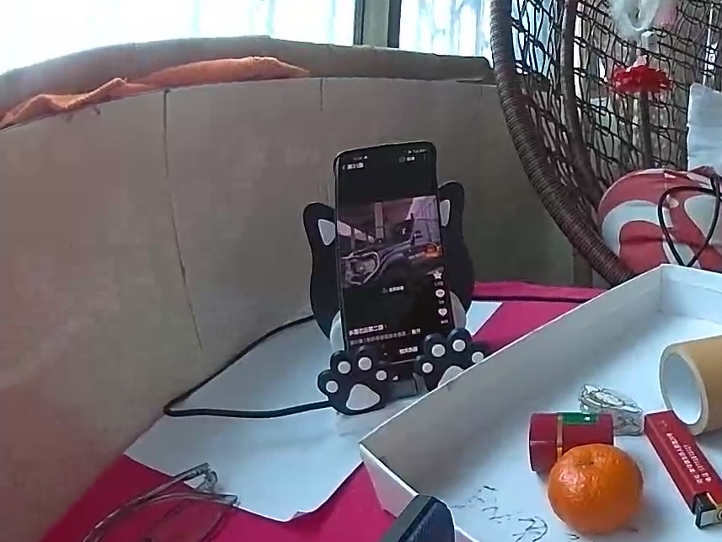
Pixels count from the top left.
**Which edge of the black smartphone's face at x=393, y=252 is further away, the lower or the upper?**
the upper edge

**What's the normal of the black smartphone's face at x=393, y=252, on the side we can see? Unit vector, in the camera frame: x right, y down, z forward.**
(-0.12, -0.34, -0.93)

